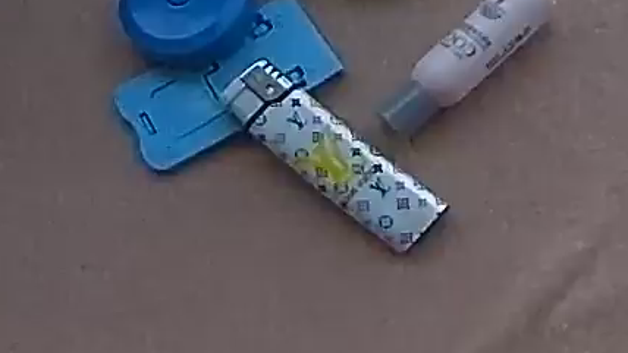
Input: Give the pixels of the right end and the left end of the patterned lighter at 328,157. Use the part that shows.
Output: 425,231 and 234,78
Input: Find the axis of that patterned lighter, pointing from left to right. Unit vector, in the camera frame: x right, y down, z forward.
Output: (0.74, 0.66, -0.12)
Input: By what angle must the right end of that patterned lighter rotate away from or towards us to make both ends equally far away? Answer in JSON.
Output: {"turn": "away", "degrees": 7}
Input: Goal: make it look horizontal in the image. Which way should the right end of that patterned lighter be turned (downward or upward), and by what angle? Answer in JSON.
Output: {"turn": "up", "degrees": 39}
